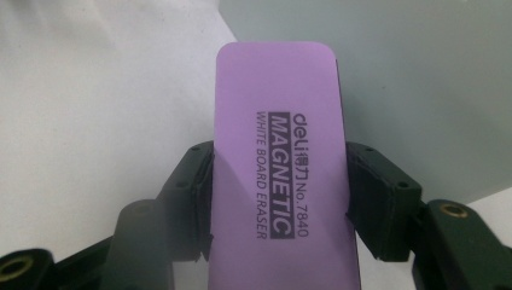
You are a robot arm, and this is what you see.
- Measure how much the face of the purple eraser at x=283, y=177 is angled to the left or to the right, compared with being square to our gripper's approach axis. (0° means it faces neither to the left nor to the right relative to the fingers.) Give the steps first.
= Normal (right, down, forward): [-0.02, -0.25, -0.97]
Fingers: [-0.01, -0.31, 0.95]
Result: To the left by 2°.
